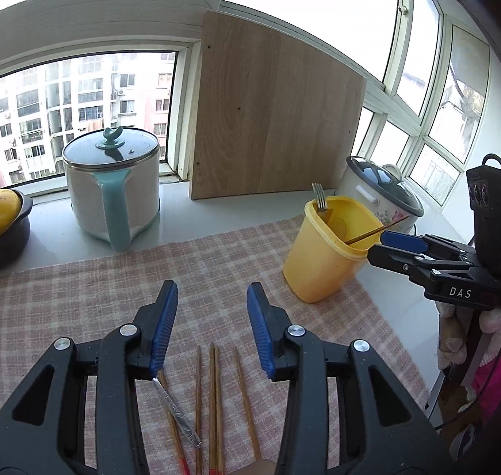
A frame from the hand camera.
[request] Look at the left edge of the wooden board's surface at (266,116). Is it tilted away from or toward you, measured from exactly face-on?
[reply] toward
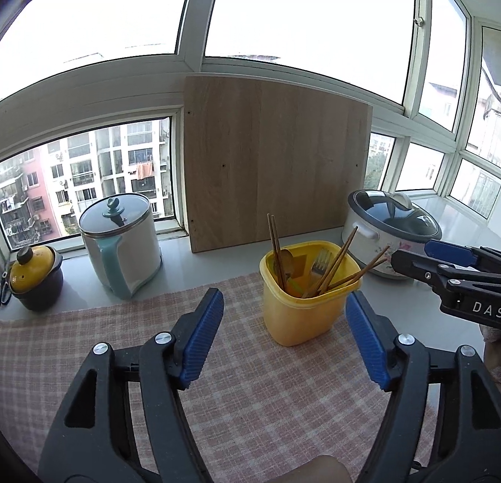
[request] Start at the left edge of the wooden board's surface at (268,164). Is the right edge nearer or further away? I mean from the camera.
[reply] further away
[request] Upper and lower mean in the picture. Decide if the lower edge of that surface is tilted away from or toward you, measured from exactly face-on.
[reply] away
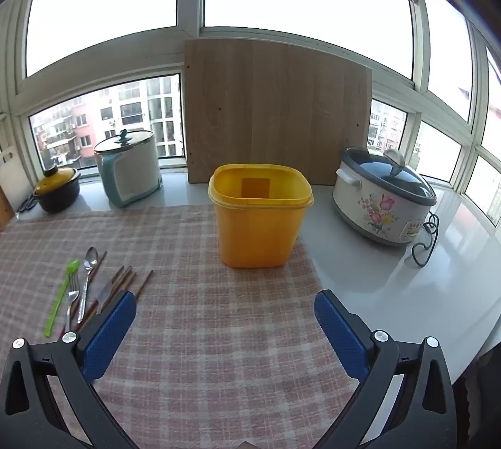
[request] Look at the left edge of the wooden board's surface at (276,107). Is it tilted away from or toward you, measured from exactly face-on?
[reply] toward
